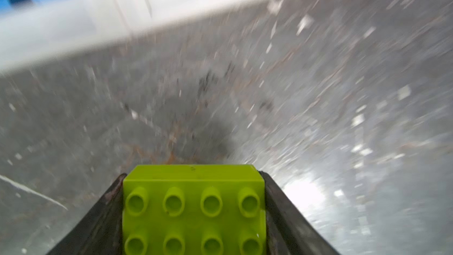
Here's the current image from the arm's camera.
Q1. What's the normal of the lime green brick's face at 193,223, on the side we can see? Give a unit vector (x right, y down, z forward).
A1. (0.15, 0.09, -0.98)

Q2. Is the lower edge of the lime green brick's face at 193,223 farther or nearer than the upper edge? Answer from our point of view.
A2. Farther

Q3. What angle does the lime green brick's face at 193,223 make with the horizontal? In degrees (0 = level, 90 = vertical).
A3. 2 degrees

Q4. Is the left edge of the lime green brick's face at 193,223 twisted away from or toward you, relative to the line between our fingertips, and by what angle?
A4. Away by 1 degree

